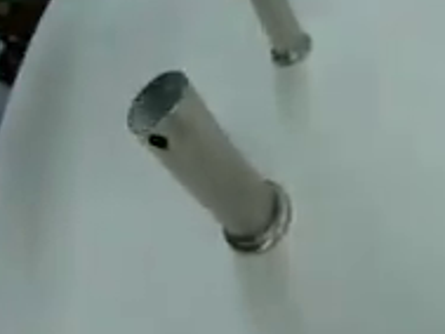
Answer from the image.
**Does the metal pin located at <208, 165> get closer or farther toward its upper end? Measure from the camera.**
closer

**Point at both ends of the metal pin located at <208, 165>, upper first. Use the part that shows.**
<143, 89> and <280, 238>

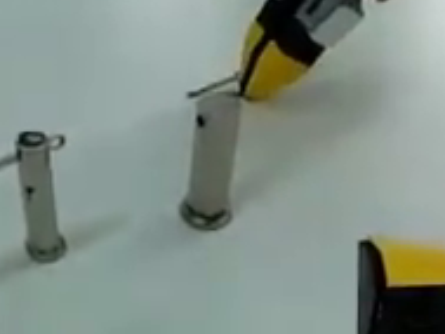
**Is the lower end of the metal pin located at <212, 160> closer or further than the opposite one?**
further

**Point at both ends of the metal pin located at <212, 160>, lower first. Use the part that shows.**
<204, 229> and <219, 91>

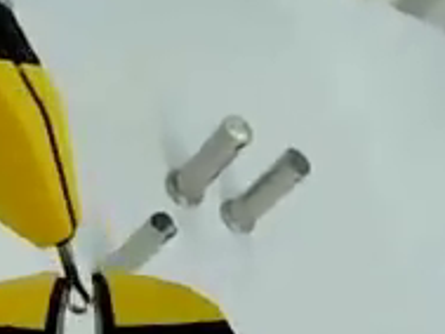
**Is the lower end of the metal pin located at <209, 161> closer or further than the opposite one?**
further

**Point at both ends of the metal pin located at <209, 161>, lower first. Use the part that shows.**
<173, 199> and <244, 121>

